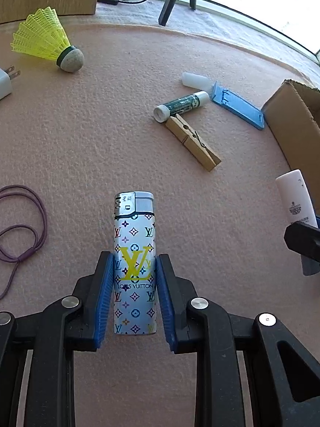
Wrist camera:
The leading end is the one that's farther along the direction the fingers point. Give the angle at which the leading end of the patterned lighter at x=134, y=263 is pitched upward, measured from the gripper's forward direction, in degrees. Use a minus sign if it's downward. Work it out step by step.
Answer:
Ends: upper x=136, y=191; lower x=132, y=334
Axis, lower to upper (right, down, forward): [-0.01, -0.95, 0.30]
Fingers: [-0.12, -0.33, 0.94]
Result: 54
